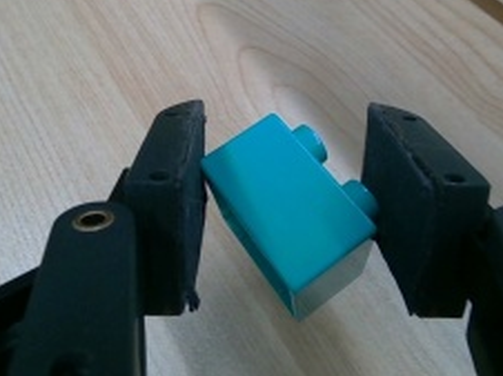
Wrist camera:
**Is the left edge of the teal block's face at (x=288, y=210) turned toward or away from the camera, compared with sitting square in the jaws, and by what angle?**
Away from the camera by 6 deg.

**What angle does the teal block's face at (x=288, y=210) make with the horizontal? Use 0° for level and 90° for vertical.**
1 deg.

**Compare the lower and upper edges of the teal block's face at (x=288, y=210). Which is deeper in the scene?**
The upper edge.

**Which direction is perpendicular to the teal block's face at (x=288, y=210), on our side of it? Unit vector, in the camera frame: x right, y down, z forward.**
(-0.09, -0.41, -0.91)

